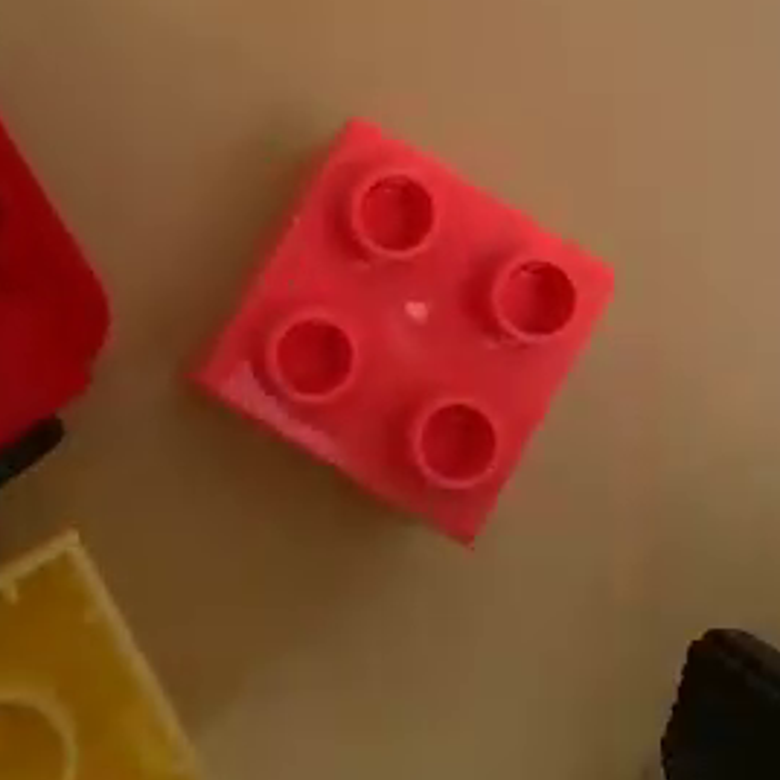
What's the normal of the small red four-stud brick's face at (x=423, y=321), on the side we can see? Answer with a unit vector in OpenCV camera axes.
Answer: (0.28, 0.02, -0.96)
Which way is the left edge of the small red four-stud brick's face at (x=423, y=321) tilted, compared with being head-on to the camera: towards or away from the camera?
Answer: Towards.
